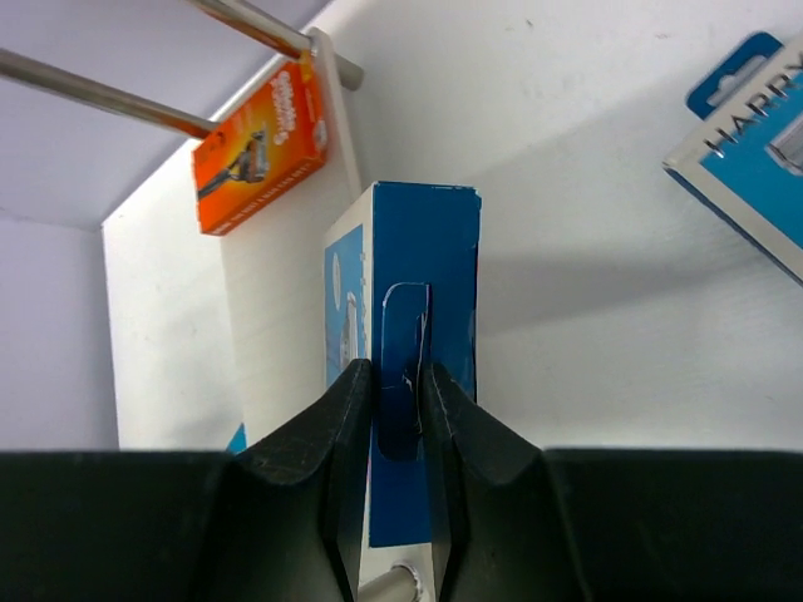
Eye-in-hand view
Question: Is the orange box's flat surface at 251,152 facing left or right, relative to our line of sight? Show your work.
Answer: Normal (right, down, forward): [-0.62, -0.04, -0.78]
Result: left

